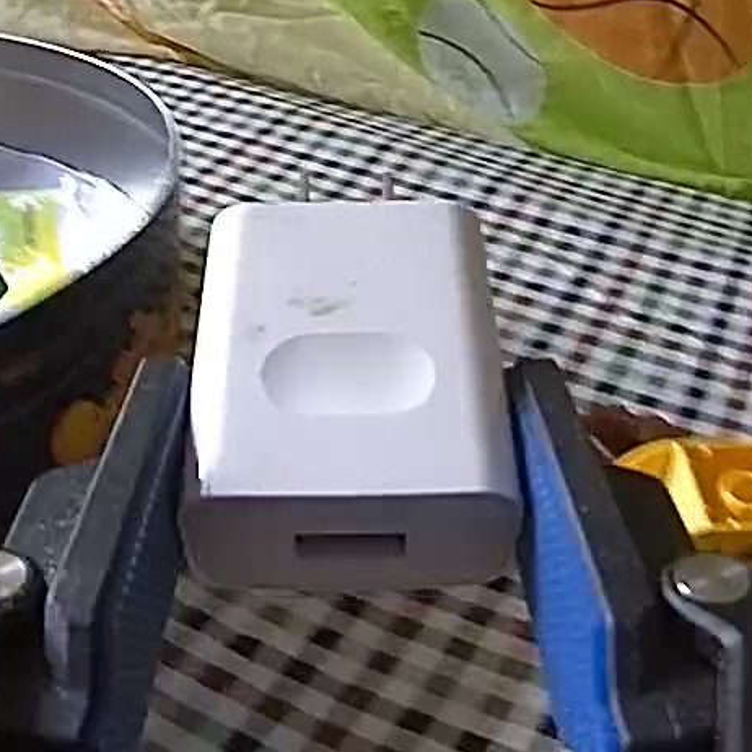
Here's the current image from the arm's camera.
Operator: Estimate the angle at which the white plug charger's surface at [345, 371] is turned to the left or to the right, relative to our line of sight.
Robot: 2 deg to the left
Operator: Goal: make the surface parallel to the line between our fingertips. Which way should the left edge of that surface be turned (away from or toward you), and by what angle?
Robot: turn it 2 deg toward me
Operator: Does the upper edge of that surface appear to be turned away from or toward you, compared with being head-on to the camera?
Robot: away from me
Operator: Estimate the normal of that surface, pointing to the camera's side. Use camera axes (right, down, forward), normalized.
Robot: x=0.00, y=-0.58, z=-0.81
